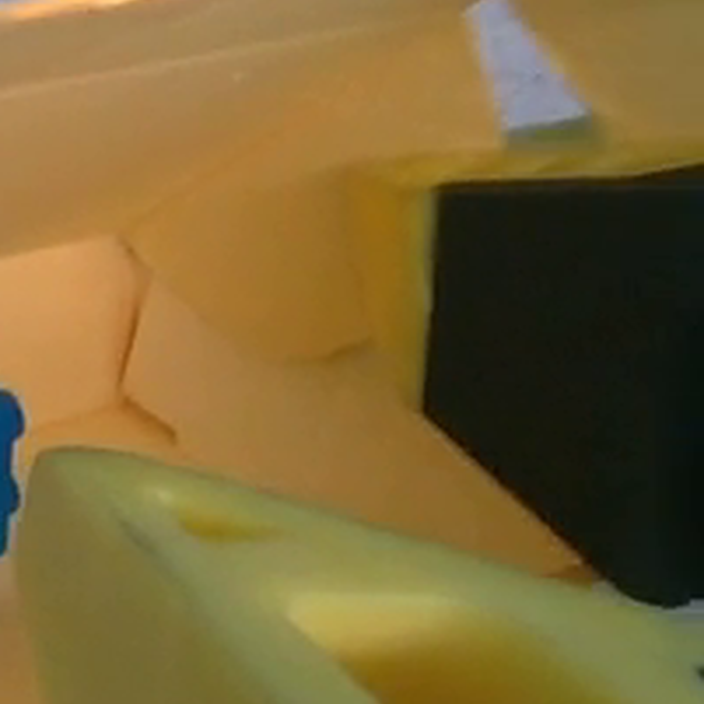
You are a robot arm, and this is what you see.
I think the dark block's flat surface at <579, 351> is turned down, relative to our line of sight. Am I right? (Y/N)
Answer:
Y
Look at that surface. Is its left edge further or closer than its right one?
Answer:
Further.
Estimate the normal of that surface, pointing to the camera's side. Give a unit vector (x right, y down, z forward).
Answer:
(-0.68, 0.28, -0.67)
